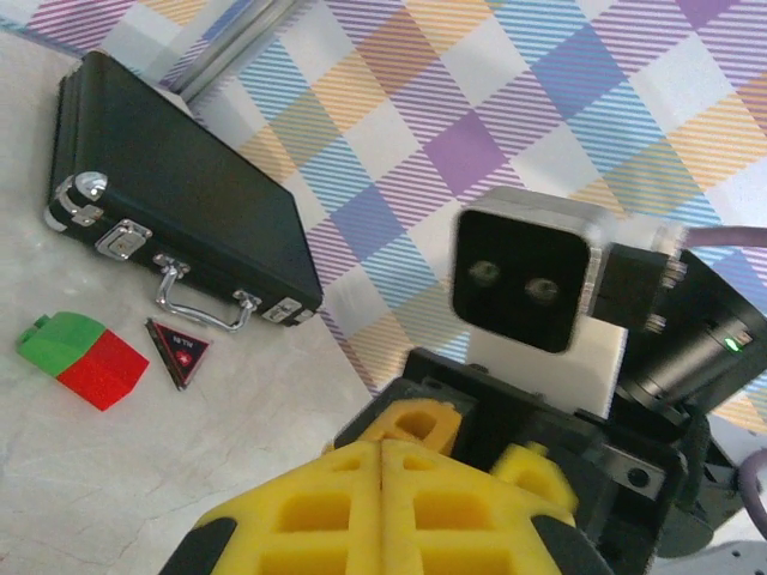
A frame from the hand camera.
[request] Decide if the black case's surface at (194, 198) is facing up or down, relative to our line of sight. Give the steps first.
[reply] Normal (right, down, forward): x=0.81, y=-0.52, z=-0.29
Result: up
